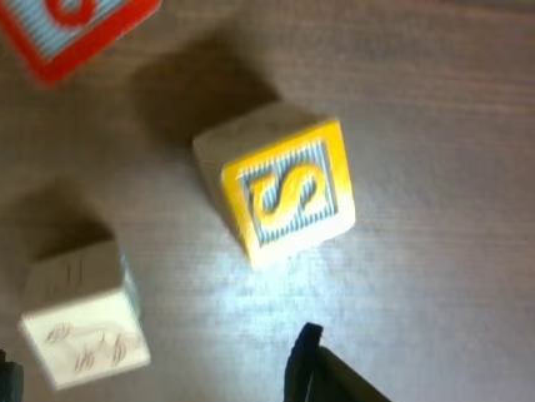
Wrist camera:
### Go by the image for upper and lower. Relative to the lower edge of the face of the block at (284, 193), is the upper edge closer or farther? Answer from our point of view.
closer

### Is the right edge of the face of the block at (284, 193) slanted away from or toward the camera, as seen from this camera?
away

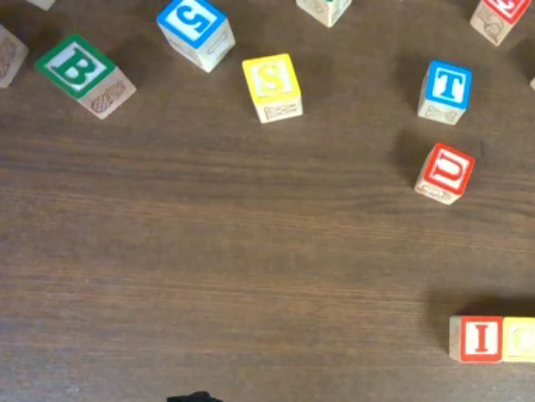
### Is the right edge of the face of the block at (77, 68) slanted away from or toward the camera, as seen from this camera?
toward

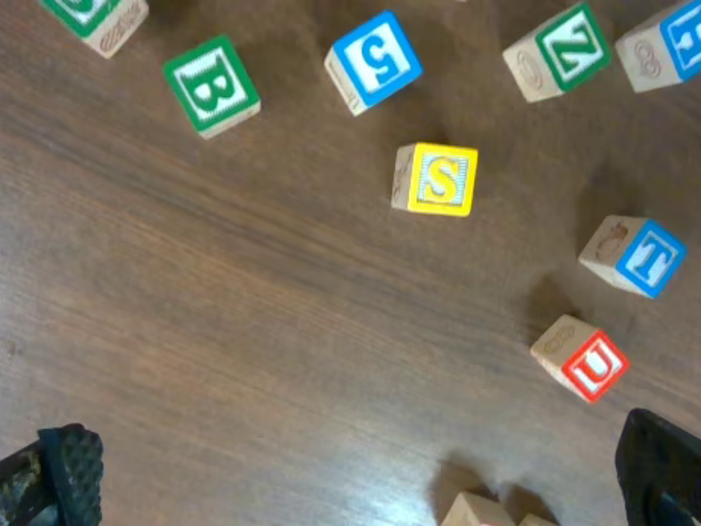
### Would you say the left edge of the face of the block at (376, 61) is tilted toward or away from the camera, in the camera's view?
toward

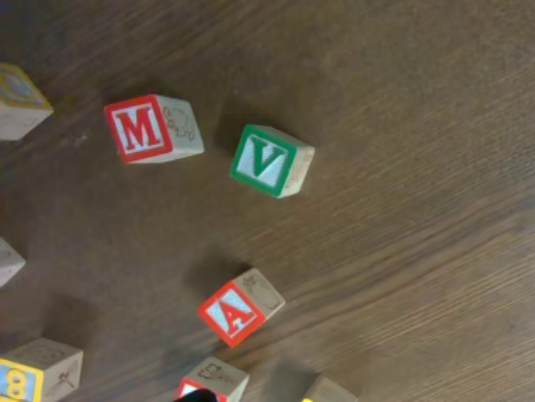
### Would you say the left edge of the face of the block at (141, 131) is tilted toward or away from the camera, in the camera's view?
away

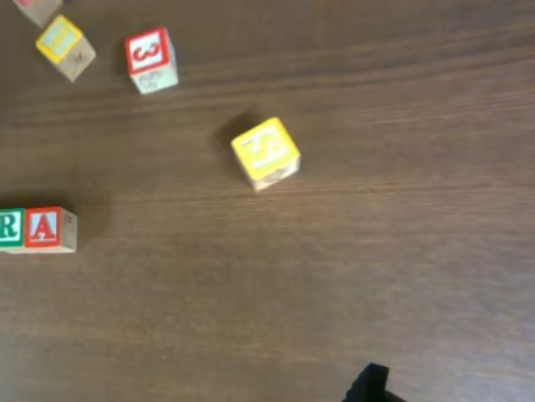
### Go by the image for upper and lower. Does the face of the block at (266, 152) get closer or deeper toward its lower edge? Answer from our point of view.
closer

